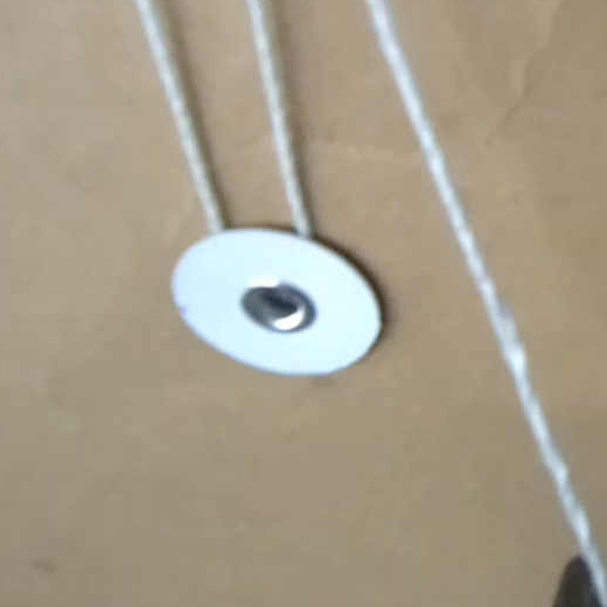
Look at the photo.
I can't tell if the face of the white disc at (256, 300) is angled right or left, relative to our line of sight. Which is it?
left

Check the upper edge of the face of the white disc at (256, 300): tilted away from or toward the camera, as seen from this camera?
toward the camera

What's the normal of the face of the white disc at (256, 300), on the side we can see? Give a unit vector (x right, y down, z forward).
[-0.36, 0.69, -0.62]

